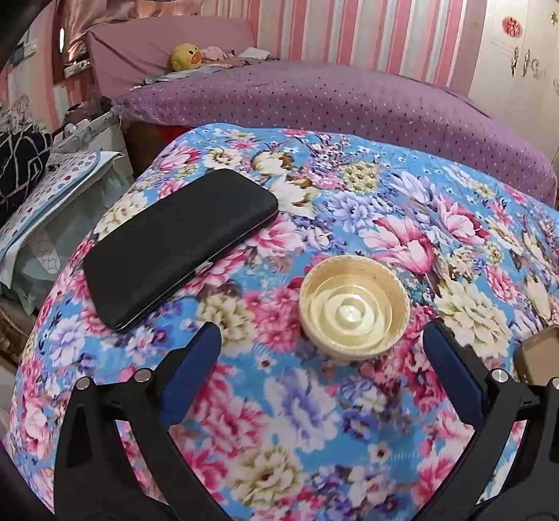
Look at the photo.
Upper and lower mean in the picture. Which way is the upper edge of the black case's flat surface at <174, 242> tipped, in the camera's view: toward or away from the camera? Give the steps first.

Normal (right, down, forward): x=0.02, y=-0.59, z=-0.80
Result: Away

